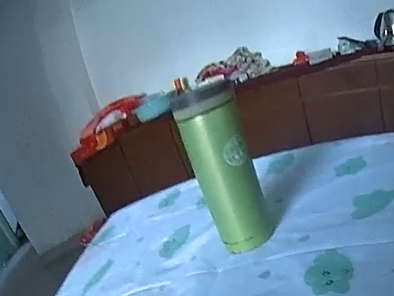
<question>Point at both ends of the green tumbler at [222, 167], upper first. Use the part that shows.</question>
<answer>[199, 86] and [251, 249]</answer>
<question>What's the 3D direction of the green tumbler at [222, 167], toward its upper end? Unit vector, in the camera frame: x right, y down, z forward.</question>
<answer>(-0.36, -0.91, -0.22)</answer>
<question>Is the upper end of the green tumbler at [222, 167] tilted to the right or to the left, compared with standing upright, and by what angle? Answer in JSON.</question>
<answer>{"direction": "right", "degrees": 2}</answer>
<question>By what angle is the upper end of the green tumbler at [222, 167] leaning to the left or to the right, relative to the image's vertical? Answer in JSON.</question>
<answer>{"direction": "left", "degrees": 18}</answer>
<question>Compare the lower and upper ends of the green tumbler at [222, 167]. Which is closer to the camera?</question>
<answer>upper</answer>
